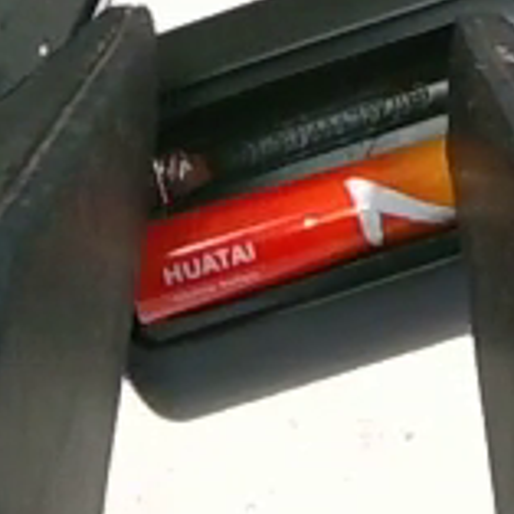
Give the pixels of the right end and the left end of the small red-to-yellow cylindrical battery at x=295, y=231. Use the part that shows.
x=456, y=179 and x=129, y=283
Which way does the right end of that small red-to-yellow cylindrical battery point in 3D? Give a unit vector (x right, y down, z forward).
x=0.96, y=-0.29, z=-0.07
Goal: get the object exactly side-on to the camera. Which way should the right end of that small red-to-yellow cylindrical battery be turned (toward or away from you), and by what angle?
Turn it away from me by 2°
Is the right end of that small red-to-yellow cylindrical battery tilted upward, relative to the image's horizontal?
Yep
